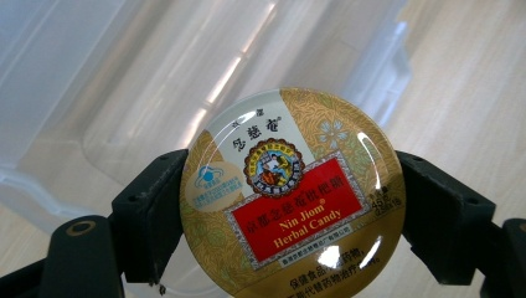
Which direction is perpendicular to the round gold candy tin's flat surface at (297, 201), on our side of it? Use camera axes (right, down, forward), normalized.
x=-0.03, y=-0.01, z=-1.00
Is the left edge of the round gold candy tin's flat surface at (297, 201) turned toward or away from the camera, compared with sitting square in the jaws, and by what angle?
2° away
